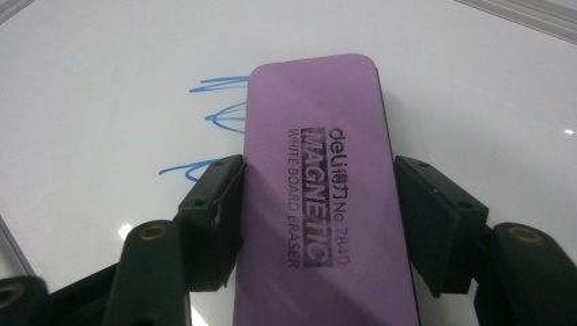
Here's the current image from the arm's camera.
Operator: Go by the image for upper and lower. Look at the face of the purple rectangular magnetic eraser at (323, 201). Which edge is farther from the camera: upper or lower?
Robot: the upper edge
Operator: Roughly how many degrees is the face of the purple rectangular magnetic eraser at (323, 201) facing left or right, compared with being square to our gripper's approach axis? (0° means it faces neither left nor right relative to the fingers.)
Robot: 10° left
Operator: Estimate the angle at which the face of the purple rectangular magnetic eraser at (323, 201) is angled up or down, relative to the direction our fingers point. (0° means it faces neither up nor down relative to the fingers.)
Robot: 37° up
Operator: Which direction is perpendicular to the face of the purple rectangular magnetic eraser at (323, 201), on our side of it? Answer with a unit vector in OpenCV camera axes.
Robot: [-0.14, -0.33, -0.93]
